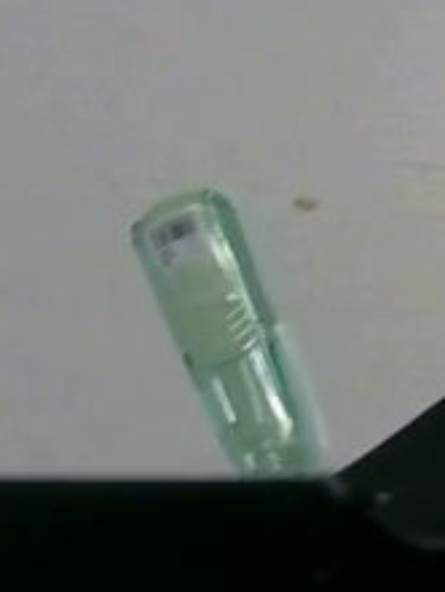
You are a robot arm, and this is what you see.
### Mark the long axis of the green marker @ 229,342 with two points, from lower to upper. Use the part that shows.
289,486 and 170,197

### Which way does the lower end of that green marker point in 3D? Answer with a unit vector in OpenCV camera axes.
x=0.37, y=0.92, z=-0.09

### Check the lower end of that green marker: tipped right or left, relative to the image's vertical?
right

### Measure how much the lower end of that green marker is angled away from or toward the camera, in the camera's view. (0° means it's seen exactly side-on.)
3° toward the camera

